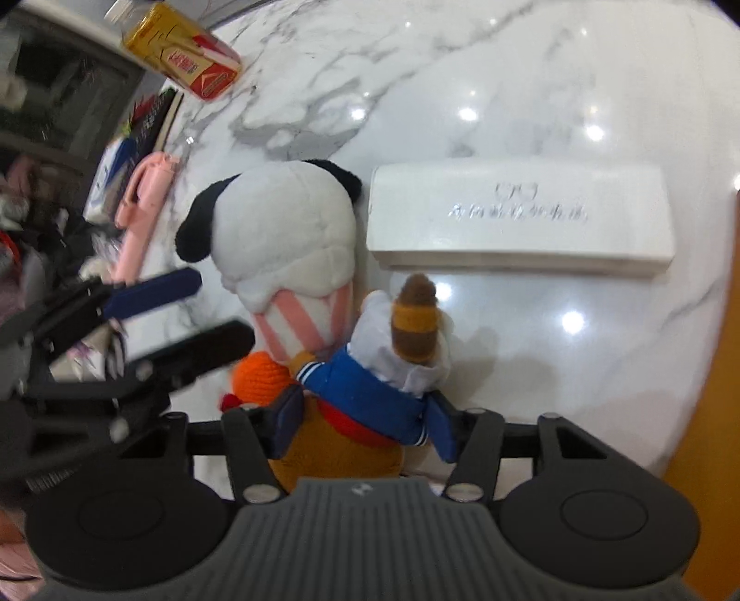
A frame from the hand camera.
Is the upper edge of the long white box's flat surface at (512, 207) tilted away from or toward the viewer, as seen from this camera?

Away from the viewer

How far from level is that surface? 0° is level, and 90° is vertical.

7°

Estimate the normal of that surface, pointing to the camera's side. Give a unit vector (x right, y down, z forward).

[-0.41, -0.29, -0.86]

